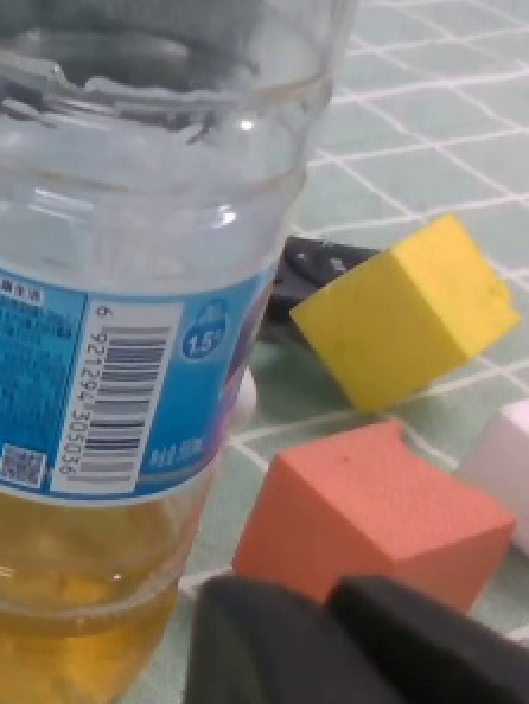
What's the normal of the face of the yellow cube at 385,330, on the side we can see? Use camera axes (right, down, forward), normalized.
[-0.59, 0.15, -0.79]
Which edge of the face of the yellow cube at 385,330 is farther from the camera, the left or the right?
Left
